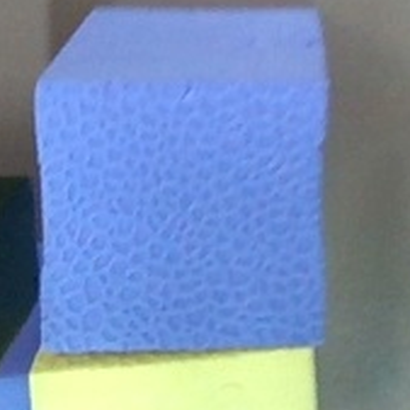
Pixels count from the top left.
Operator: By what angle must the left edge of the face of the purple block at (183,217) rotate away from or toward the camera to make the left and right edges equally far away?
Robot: turn it 5° toward the camera
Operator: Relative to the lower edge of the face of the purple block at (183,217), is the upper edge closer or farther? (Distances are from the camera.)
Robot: closer
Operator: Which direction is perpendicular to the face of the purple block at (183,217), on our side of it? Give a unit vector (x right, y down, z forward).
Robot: (-0.06, 0.40, -0.91)
